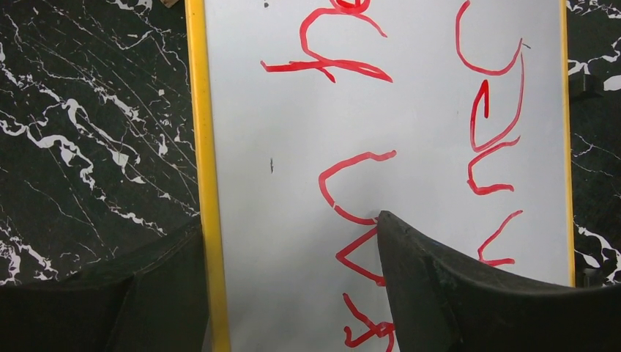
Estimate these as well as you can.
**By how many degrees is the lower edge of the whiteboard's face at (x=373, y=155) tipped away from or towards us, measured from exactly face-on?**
3° towards us.

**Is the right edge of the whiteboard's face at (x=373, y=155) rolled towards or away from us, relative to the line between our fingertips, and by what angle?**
26° away from us.

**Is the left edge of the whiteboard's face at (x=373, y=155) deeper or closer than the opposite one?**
Closer.

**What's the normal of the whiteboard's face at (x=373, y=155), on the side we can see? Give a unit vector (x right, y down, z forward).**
x=0.45, y=0.01, z=-0.89

